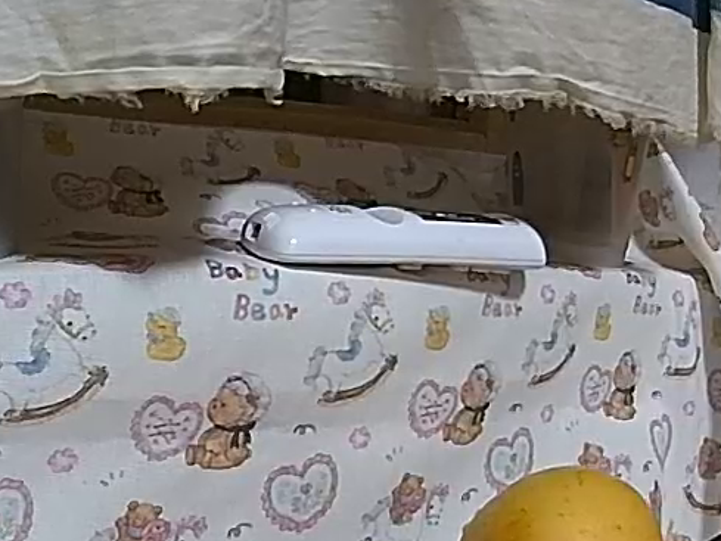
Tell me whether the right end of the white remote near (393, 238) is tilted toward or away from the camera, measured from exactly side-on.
away
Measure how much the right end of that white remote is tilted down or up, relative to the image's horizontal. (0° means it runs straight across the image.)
2° down
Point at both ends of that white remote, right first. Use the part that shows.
(546, 246) and (239, 234)
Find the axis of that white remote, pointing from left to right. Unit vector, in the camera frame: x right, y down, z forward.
[0.89, 0.01, 0.46]
